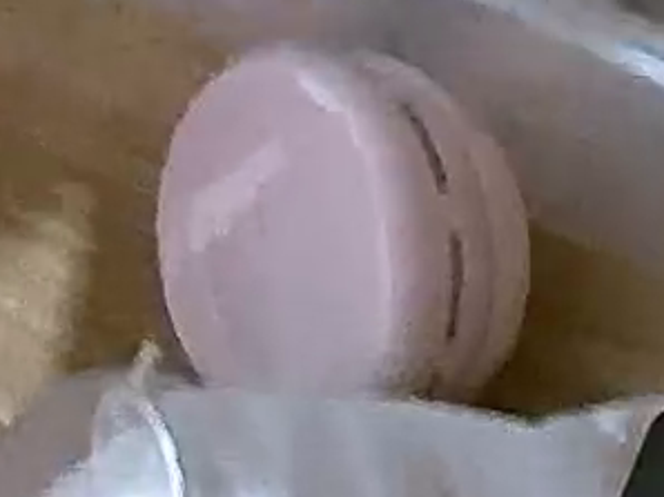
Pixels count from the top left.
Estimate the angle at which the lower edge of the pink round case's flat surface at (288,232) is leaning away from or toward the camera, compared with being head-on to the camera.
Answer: 3° away
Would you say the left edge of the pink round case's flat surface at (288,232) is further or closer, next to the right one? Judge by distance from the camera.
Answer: further
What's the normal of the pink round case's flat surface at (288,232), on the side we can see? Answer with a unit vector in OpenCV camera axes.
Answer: (-0.69, 0.05, -0.73)
